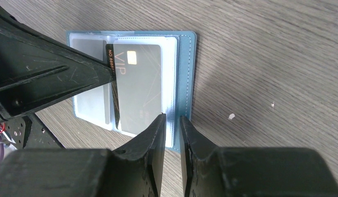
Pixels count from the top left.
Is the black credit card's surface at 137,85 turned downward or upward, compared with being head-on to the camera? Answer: downward
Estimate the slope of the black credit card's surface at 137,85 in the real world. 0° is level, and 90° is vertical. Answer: 5 deg
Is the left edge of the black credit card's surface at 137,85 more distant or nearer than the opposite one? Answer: more distant
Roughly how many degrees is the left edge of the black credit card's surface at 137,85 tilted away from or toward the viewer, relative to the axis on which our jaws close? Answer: away from the viewer by 24 deg
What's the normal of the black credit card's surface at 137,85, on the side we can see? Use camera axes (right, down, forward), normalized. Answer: x=-0.43, y=0.22, z=-0.88
